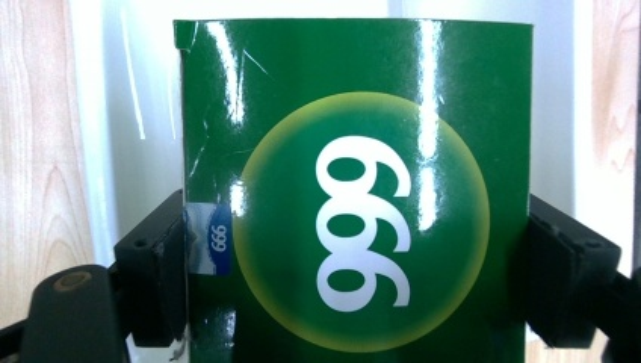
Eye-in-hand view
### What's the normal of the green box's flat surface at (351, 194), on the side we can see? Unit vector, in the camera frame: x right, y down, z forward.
x=0.02, y=0.10, z=-0.99

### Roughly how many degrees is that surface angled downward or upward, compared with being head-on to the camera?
down by 8 degrees

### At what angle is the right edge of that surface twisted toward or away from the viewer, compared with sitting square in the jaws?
away by 1 degree

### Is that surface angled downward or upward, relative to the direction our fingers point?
up

